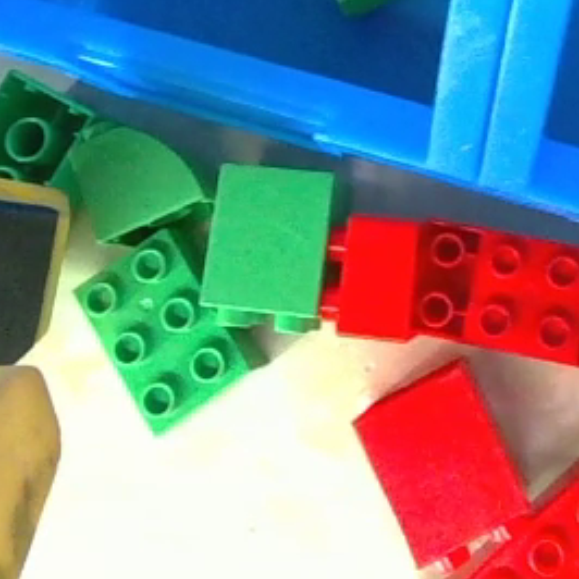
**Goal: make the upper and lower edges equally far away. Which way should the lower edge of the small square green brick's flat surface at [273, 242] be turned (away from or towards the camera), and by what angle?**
turn it away from the camera by 3 degrees

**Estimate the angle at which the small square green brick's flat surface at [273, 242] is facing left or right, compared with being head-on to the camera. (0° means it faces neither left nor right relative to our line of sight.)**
left by 15 degrees

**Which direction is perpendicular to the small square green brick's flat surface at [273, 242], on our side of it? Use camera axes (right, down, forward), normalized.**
[-0.24, 0.00, -0.97]

